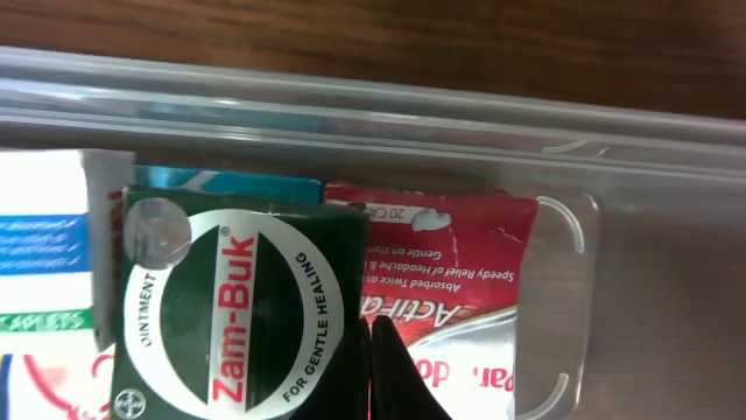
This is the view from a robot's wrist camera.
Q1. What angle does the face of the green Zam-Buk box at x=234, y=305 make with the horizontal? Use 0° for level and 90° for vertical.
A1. 2°.

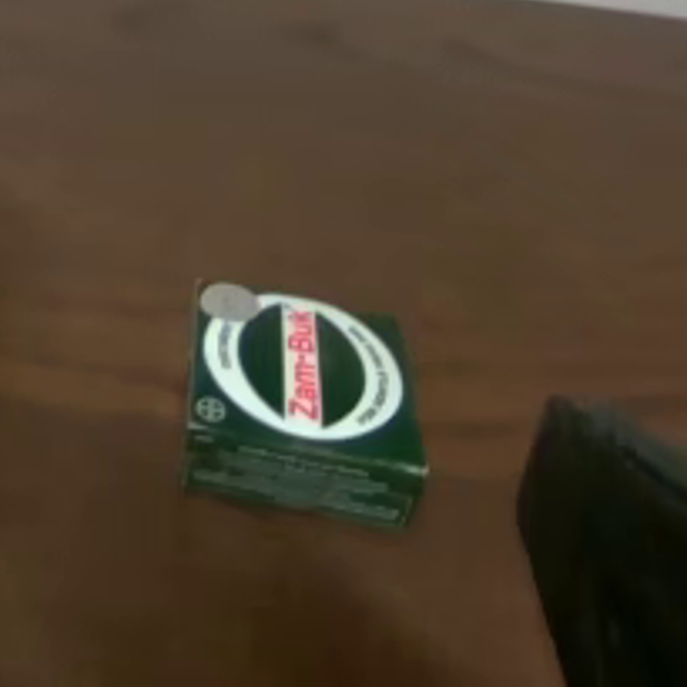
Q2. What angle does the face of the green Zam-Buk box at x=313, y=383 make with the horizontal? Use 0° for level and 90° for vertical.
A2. 3°.

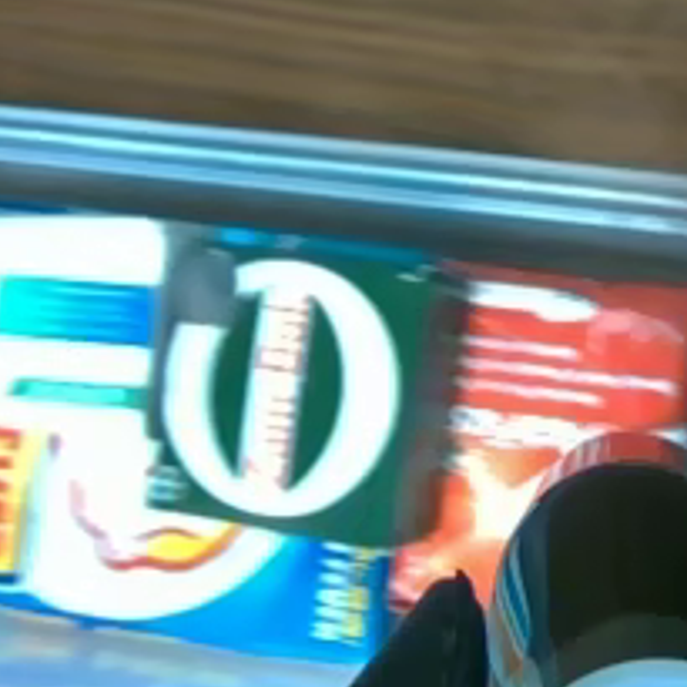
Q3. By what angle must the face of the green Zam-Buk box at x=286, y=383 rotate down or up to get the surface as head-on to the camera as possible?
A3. 0°.

